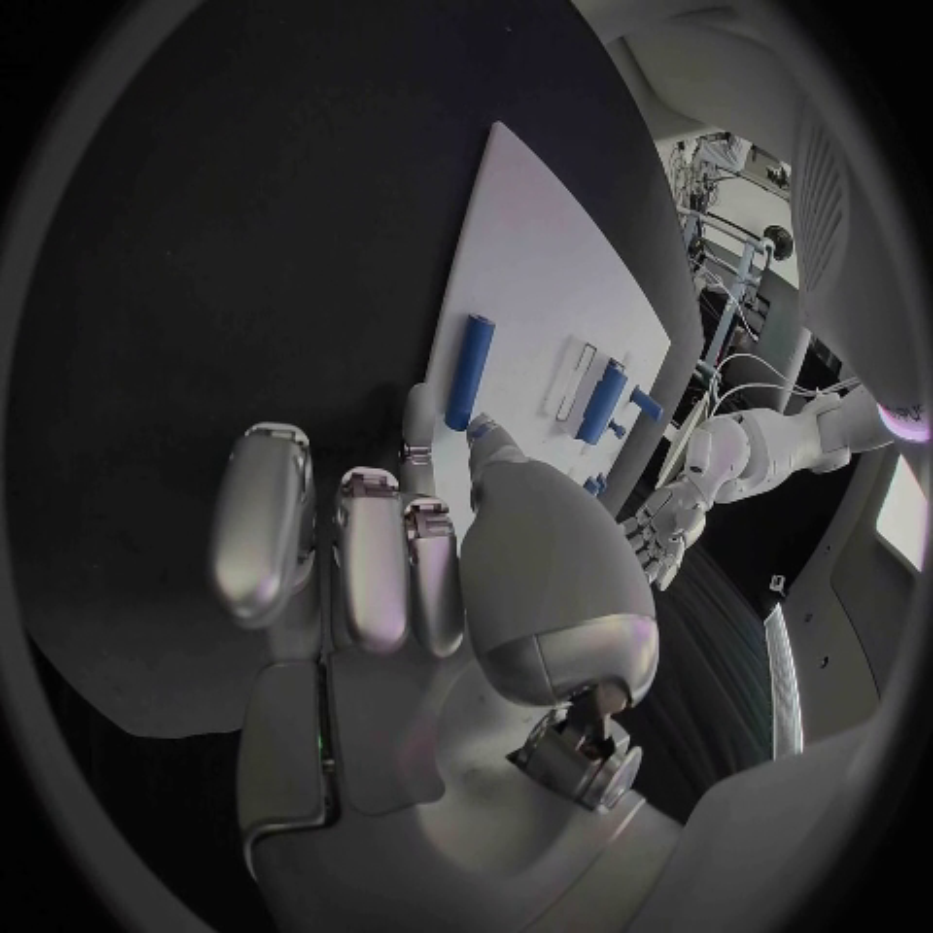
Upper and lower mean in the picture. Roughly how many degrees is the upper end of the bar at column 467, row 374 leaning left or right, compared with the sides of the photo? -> right by 15 degrees
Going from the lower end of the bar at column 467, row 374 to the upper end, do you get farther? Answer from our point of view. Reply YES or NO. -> NO
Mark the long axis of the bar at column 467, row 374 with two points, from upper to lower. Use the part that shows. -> column 483, row 317 and column 452, row 430
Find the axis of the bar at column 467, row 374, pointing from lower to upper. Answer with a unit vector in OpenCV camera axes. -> [0.30, -0.79, -0.53]
